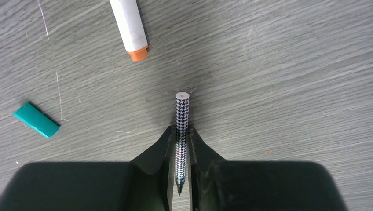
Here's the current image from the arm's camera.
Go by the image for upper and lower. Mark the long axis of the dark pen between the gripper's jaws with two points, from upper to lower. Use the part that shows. (183, 92) and (179, 194)
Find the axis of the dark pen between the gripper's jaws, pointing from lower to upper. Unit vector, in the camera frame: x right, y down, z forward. (0.04, -0.84, -0.54)
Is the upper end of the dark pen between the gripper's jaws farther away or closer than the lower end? closer
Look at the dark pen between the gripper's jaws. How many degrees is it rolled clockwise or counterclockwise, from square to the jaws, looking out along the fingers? 2° clockwise
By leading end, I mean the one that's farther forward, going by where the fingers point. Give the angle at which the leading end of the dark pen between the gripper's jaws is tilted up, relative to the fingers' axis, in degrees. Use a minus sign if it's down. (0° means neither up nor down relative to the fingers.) 73
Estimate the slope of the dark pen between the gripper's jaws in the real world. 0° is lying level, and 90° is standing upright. 2°
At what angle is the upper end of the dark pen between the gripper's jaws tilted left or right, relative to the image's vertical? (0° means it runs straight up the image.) 2° right
